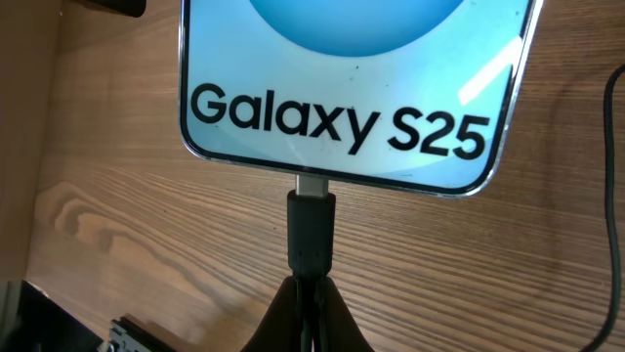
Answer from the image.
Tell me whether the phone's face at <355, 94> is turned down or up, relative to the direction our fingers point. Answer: Up.
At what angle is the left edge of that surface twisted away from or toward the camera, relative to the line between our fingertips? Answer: Away by 10°.
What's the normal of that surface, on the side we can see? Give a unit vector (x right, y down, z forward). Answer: x=-0.17, y=0.19, z=-0.97
